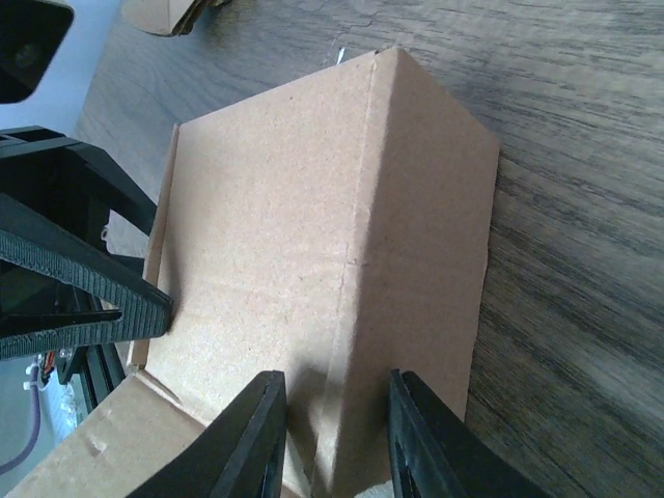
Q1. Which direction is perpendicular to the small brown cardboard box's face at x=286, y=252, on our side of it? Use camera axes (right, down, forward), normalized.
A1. x=-0.71, y=-0.17, z=-0.69

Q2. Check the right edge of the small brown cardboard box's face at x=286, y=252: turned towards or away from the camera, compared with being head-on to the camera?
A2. Towards.

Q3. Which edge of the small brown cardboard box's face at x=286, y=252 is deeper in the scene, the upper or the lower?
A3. Upper.

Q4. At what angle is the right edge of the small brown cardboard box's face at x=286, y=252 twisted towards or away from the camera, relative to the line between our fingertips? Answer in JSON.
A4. {"direction": "towards", "degrees": 45}

